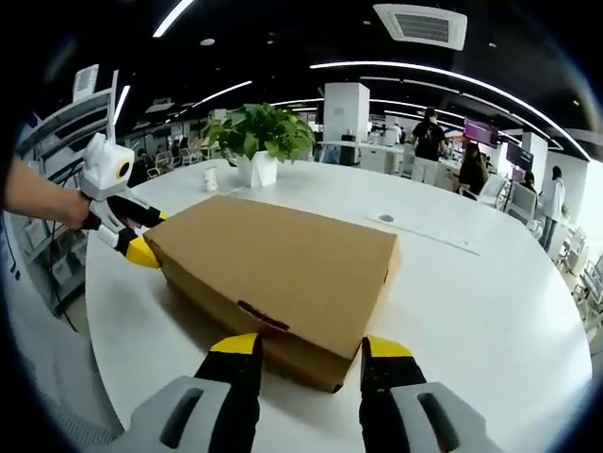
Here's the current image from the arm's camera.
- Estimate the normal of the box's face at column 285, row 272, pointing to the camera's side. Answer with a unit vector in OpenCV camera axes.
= (-0.01, -0.87, -0.50)
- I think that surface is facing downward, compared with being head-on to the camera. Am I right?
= no
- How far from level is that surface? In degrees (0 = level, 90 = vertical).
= 3°
